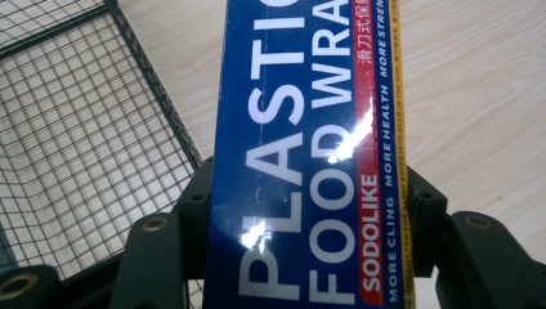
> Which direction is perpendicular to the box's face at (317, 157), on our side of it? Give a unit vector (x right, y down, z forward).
[-0.04, -0.21, -0.98]
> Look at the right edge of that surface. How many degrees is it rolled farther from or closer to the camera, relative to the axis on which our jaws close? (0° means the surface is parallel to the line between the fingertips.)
closer to the camera by 2 deg
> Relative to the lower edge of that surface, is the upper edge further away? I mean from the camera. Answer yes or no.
yes
